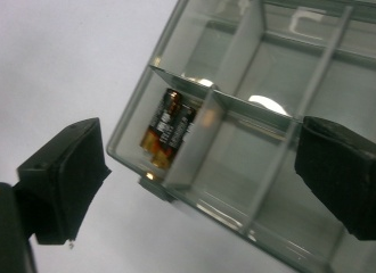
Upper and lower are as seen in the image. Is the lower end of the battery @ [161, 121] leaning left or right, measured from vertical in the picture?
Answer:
left
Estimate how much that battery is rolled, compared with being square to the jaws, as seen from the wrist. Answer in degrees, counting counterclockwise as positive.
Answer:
-29
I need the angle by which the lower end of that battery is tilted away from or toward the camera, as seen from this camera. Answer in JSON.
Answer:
{"direction": "away", "degrees": 3}
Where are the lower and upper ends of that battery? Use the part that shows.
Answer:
[144, 150] and [177, 92]
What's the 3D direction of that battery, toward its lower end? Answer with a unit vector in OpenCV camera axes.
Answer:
(-0.49, 0.87, 0.05)
